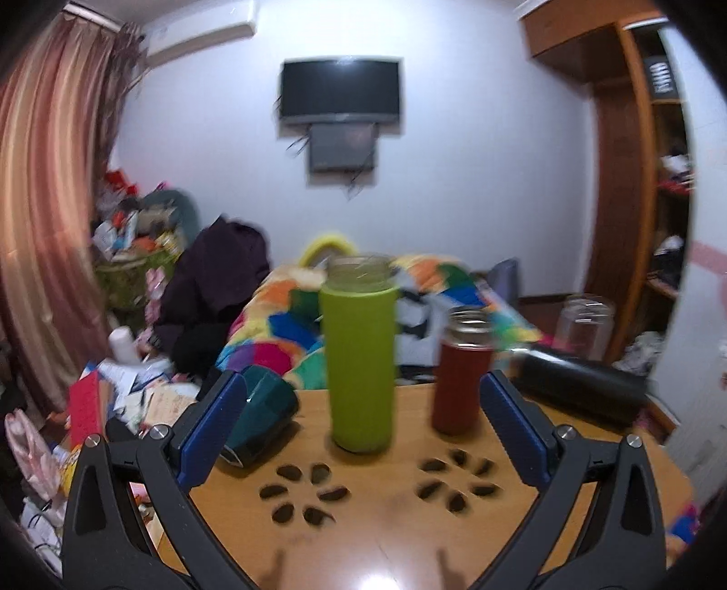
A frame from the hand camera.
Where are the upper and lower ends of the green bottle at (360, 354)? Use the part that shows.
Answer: (361, 256) and (359, 452)
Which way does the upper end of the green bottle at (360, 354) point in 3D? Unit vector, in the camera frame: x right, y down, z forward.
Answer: (0.01, -0.96, -0.27)
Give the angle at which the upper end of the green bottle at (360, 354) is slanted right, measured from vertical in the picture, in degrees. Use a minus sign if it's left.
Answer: 0
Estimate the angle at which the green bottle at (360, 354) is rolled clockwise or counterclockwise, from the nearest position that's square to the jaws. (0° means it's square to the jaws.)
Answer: 0 deg
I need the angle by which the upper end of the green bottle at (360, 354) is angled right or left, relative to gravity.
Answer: 2 deg right
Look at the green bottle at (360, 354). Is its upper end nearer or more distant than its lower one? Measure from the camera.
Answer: Nearer
